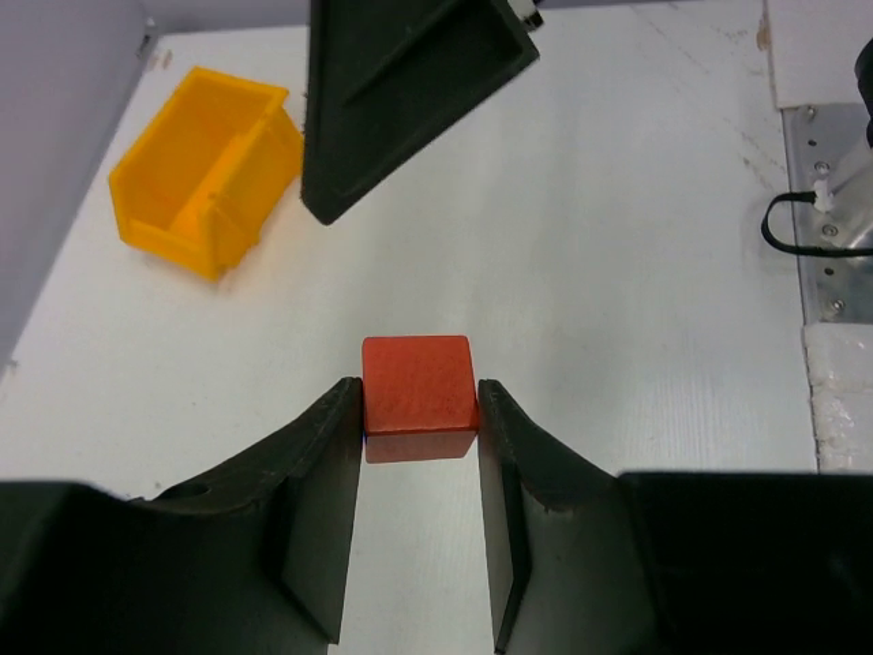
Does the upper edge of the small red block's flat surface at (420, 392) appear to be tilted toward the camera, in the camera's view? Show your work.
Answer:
Normal (right, down, forward): [0.06, -0.38, -0.92]
Result: no
